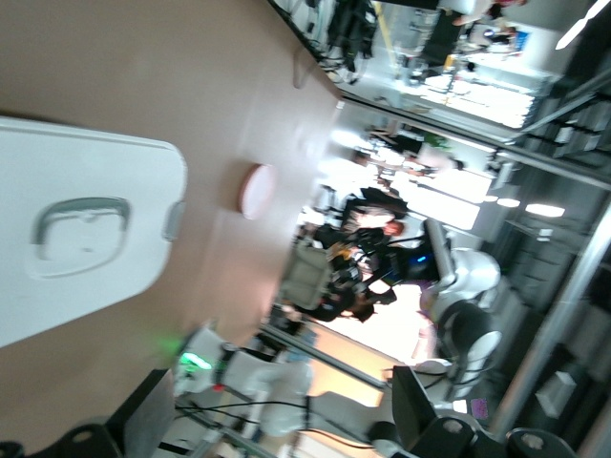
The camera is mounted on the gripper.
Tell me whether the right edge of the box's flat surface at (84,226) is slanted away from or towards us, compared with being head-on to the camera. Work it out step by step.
Normal (right, down, forward): x=0.89, y=0.36, z=-0.28
Result: away
